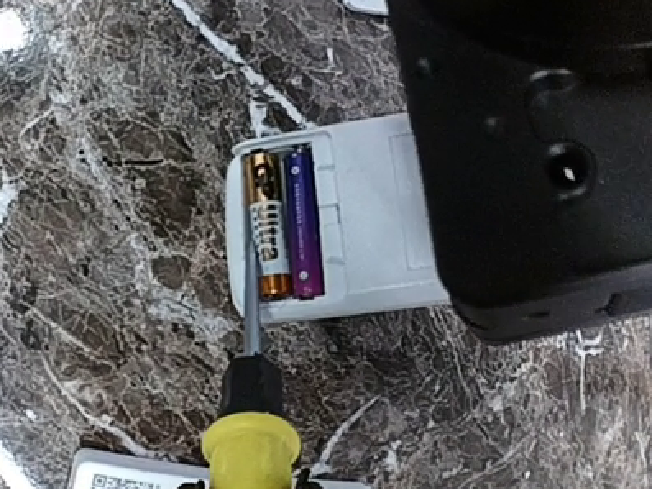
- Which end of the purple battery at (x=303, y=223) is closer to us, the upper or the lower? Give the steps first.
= Ends: upper (x=297, y=147); lower (x=308, y=299)
Axis, lower to upper (right, down, forward): x=-0.08, y=-0.98, z=0.20
Result: lower
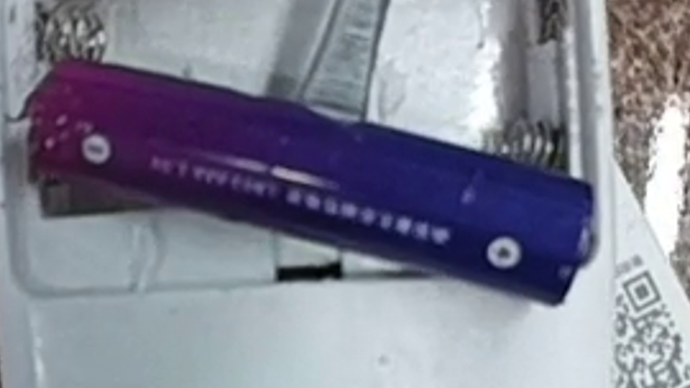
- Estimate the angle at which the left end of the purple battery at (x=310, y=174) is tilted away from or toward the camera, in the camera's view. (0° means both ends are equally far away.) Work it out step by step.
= Ends: left (x=28, y=108); right (x=589, y=253)
Axis, right to left (right, down, forward): x=-0.97, y=-0.26, z=0.03
Result: 5 degrees away
